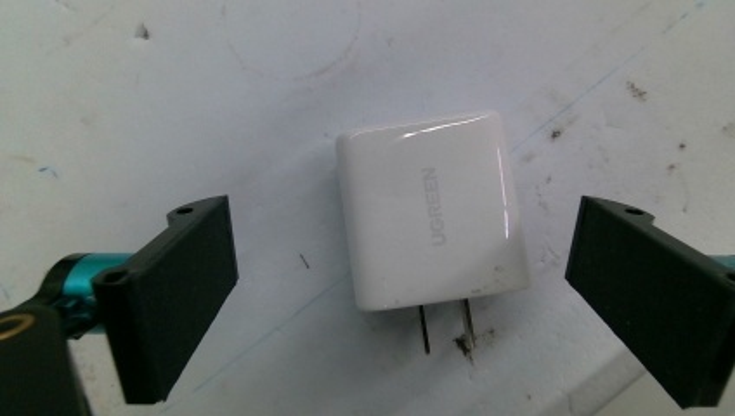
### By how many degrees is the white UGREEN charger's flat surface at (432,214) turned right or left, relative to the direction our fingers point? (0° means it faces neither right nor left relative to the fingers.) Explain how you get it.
Normal (right, down, forward): (-0.04, -0.06, -1.00)
Fingers: (0.00, -0.30, 0.95)
Result: Left by 3 degrees

